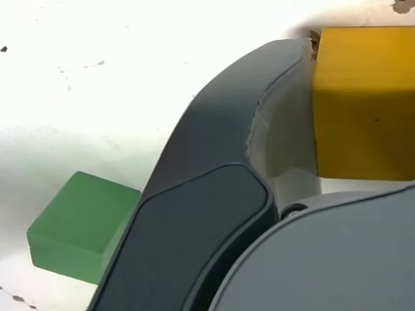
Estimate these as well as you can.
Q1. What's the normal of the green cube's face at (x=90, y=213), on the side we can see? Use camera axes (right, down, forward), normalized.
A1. [0.12, -0.59, -0.80]

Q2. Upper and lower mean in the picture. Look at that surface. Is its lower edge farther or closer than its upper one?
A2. closer

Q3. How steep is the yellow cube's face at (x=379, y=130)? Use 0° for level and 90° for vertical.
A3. 8 deg

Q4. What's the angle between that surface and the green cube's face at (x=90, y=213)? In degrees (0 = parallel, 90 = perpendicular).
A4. 80 deg

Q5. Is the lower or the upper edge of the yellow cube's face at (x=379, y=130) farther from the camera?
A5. the lower edge

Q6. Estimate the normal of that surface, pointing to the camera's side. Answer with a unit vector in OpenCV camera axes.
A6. [-0.36, 0.59, -0.72]

